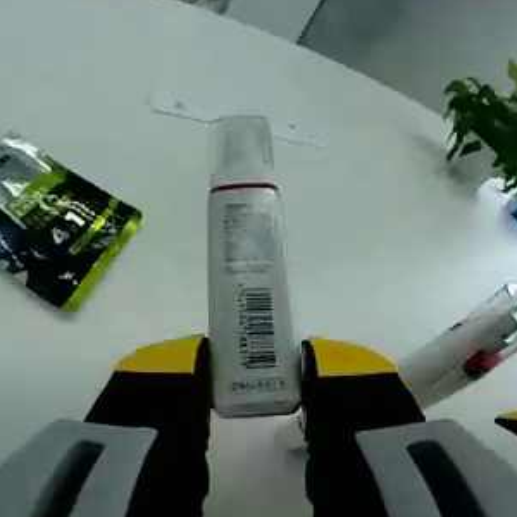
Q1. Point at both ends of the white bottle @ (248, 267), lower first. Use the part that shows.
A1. (255, 416) and (242, 115)

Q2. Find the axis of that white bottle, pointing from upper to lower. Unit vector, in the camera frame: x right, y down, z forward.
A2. [0.05, 0.90, -0.43]

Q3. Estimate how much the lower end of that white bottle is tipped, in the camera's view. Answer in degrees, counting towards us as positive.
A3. 29

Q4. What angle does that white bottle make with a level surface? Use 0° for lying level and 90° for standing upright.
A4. 12 deg

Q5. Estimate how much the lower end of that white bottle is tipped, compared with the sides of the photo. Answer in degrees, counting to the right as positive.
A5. 2

